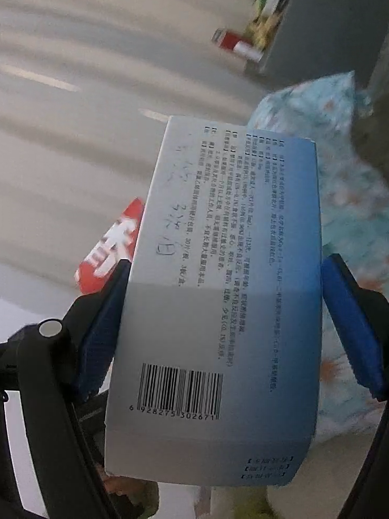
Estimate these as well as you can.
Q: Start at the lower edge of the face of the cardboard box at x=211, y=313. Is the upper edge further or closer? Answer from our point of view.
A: further
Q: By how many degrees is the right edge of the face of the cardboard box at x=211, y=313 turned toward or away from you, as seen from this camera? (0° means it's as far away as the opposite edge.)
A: 6 degrees away
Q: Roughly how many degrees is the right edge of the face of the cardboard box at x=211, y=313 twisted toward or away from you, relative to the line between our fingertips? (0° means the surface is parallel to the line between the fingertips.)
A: 9 degrees away
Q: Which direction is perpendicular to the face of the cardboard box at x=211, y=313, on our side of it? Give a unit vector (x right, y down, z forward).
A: [0.06, -0.35, -0.93]
